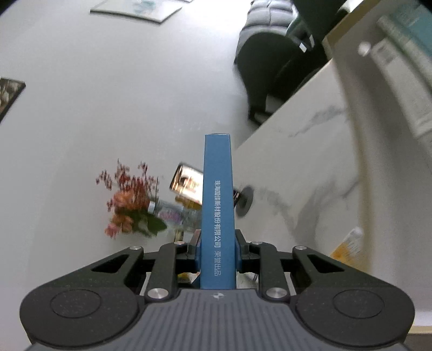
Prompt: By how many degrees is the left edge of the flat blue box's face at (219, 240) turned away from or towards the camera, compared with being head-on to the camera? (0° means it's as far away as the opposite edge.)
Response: Away from the camera by 4°

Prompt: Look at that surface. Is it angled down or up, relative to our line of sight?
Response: Up

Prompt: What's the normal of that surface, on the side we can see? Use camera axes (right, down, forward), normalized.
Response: (-0.08, -0.59, -0.80)

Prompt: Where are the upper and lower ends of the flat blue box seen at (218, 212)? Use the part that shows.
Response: (217, 134) and (219, 290)

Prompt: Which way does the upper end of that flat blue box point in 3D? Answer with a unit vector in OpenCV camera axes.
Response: (-0.01, -0.81, 0.58)

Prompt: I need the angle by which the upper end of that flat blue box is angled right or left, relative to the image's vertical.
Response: Left by 1°

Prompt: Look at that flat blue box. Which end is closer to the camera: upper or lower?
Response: The lower end

